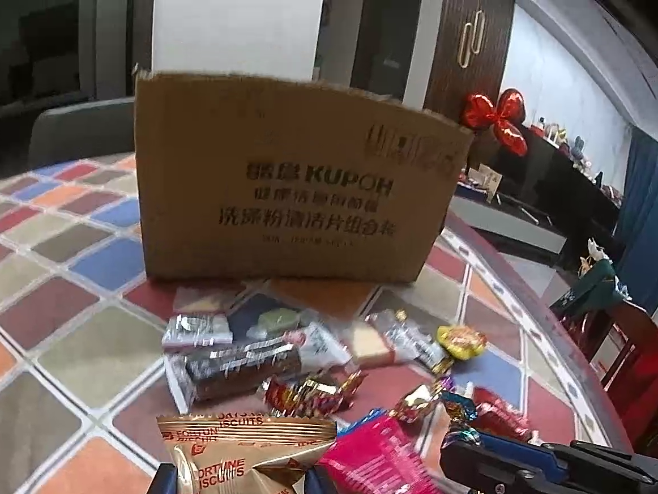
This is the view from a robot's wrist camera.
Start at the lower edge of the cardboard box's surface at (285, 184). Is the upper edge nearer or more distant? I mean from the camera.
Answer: Nearer.
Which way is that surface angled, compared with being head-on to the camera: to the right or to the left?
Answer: Right.
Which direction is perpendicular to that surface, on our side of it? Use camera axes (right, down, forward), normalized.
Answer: [0.31, 0.53, -0.79]
